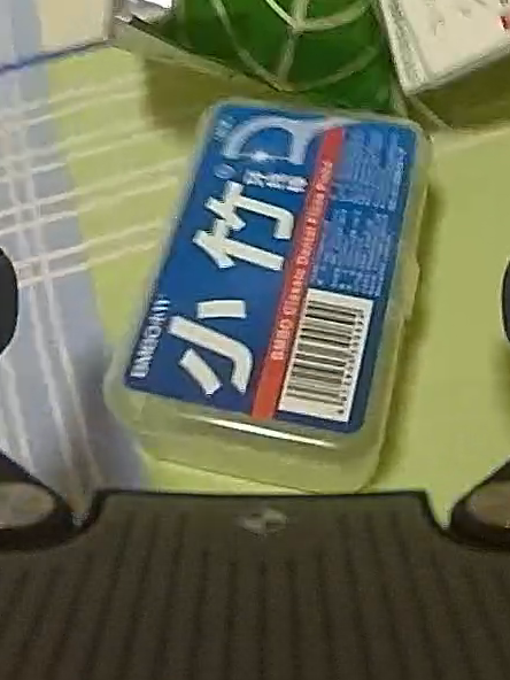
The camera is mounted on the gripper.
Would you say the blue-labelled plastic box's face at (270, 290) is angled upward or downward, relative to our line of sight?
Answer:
Up.
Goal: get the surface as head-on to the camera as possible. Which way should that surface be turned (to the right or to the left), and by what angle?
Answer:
Turn it 3° right.
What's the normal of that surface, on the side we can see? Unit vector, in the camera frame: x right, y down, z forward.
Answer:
x=-0.06, y=-0.40, z=-0.92
